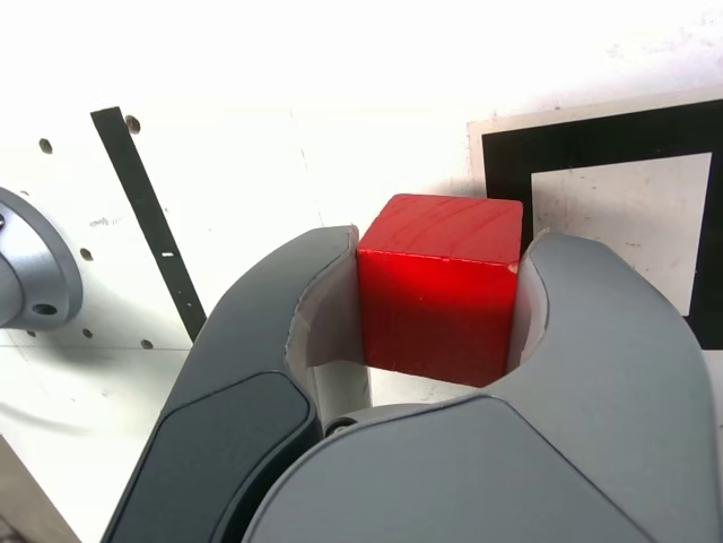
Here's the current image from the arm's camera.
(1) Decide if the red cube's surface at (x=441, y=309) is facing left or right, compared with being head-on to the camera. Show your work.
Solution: Normal (right, down, forward): [-0.30, 0.44, -0.85]
Result: left
